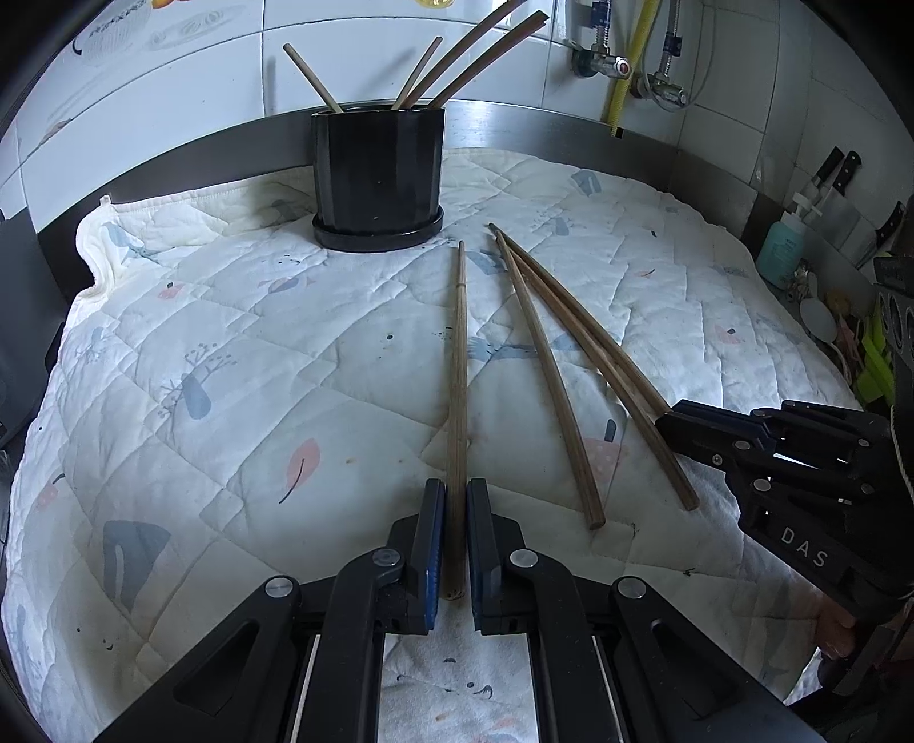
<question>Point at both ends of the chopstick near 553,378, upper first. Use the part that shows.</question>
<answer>497,232 and 597,528</answer>
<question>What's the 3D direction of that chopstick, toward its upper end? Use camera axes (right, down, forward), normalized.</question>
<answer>(-0.08, -0.73, 0.68)</answer>
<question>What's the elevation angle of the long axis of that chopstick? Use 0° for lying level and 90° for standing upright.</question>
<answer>0 deg</answer>
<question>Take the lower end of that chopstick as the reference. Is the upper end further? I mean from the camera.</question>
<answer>yes</answer>
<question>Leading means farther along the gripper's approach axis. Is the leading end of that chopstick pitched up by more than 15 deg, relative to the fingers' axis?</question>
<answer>yes</answer>
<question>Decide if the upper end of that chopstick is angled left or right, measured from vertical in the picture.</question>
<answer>left</answer>
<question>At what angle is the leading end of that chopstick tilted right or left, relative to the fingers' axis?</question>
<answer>5 deg left</answer>
